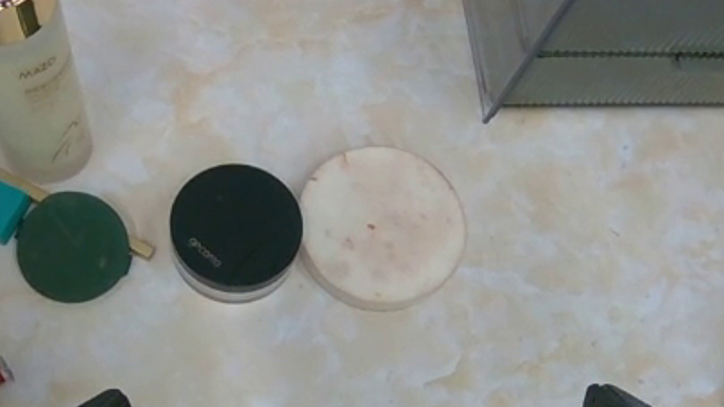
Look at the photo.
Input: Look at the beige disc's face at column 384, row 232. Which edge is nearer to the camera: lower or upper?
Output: Lower.
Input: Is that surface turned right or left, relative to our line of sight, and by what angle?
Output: Right by 15 degrees.
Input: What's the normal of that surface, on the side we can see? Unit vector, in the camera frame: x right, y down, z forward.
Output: (0.21, -0.40, -0.89)
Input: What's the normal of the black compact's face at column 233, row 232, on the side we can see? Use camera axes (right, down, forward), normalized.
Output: (0.20, -0.39, -0.90)
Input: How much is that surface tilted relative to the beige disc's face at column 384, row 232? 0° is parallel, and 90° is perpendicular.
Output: 1 degree.
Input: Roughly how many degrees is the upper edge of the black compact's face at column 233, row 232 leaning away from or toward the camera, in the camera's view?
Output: Away by 21 degrees.
